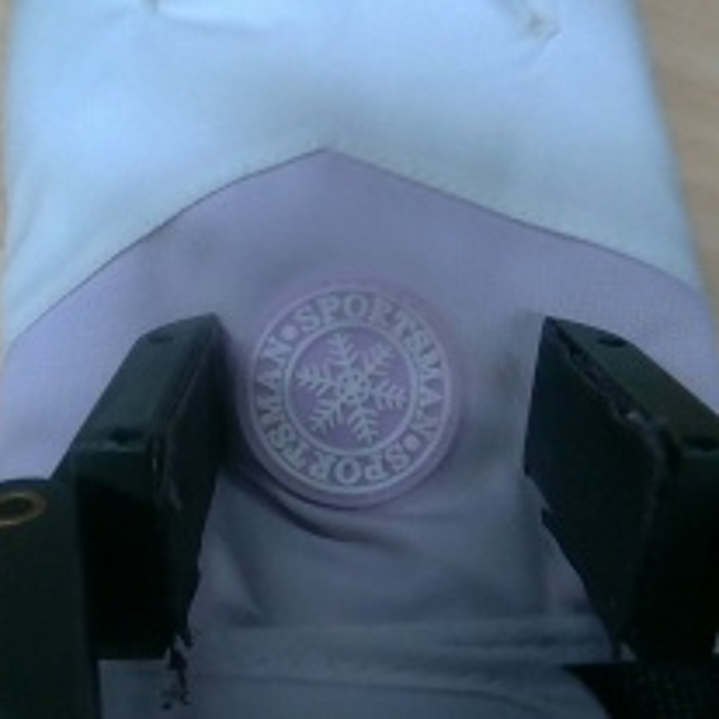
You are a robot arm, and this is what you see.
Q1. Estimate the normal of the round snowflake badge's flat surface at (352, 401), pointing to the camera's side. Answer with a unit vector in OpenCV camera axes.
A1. (0.10, -0.20, -0.98)

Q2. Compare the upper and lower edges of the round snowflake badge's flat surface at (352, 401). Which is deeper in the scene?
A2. upper

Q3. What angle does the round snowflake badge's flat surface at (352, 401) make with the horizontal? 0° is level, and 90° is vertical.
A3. 8 degrees

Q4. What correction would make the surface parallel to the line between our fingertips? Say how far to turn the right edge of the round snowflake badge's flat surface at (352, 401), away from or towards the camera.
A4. turn it 1 degree towards the camera

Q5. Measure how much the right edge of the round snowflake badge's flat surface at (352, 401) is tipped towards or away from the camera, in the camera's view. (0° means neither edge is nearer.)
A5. 5 degrees away

